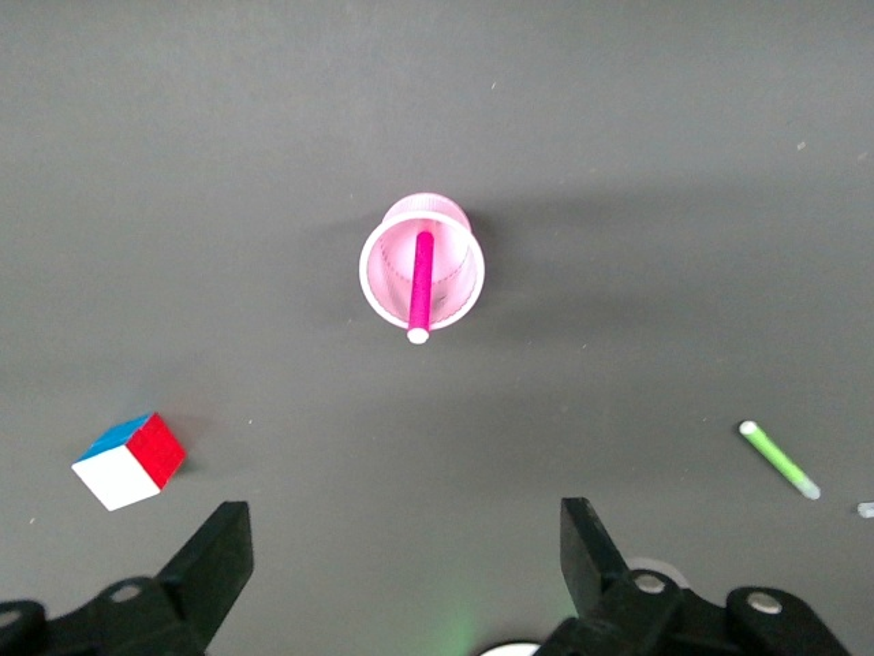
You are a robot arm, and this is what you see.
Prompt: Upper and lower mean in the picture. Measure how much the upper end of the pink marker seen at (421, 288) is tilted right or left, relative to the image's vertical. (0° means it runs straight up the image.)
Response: Right by 4°.

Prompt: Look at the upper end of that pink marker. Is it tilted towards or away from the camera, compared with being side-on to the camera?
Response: Away from the camera.

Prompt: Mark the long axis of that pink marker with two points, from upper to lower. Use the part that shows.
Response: (425, 231) and (417, 343)

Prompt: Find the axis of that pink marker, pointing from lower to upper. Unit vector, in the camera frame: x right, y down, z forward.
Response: [0.04, -0.85, 0.53]

